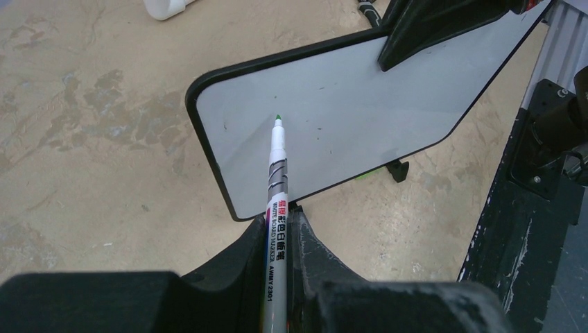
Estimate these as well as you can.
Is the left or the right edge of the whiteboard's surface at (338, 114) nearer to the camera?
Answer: the left edge
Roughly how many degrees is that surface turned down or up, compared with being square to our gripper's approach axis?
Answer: down by 10 degrees
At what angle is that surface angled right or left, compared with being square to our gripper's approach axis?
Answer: right by 23 degrees
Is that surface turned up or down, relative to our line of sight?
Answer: down
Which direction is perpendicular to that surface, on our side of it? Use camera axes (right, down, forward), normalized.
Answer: x=0.38, y=0.78, z=-0.49
